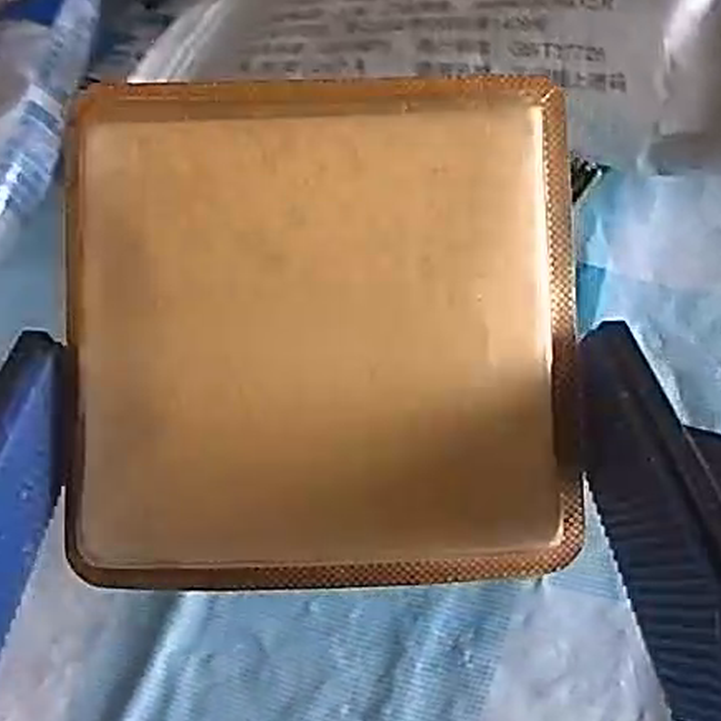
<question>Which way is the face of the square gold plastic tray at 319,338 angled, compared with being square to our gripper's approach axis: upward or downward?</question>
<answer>Up</answer>
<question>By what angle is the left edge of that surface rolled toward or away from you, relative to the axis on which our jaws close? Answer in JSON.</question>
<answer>{"direction": "away", "degrees": 2}</answer>
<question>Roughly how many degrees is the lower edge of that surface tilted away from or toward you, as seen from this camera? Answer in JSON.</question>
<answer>{"direction": "toward", "degrees": 3}</answer>
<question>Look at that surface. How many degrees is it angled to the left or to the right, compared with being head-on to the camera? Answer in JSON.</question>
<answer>{"direction": "left", "degrees": 2}</answer>
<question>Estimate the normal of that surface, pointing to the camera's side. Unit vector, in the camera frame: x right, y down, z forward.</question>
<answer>x=0.00, y=-0.03, z=-1.00</answer>
